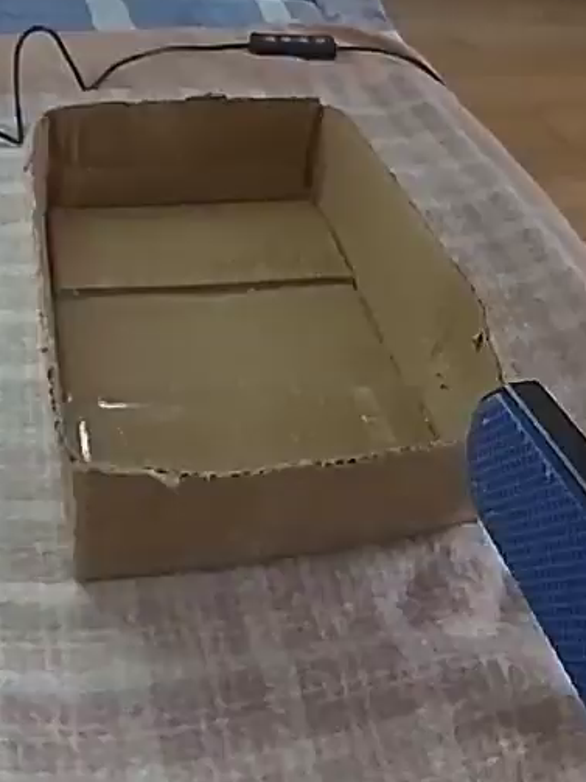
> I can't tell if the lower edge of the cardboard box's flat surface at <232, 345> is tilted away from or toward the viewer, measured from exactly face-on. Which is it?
toward
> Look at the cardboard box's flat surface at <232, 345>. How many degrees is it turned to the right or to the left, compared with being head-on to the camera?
right by 8 deg
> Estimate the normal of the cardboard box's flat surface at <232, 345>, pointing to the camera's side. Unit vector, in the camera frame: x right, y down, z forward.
x=0.13, y=-0.72, z=-0.68
